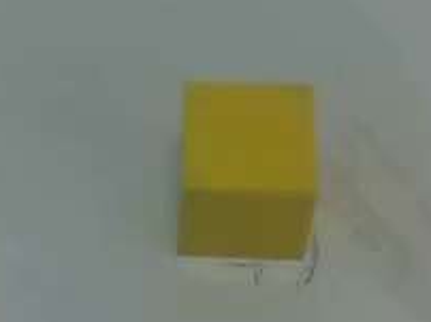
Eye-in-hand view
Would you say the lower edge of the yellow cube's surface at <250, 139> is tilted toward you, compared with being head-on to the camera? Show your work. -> Normal (right, down, forward): (0.01, -0.55, -0.83)
Result: yes
